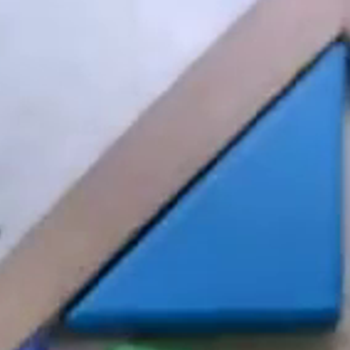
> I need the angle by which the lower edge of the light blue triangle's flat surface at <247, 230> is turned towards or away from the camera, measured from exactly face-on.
21 degrees towards
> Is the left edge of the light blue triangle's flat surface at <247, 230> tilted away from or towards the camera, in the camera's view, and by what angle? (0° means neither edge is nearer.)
4 degrees towards
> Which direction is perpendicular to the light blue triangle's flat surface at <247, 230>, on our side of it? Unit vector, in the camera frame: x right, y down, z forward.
(0.00, -0.39, -0.92)
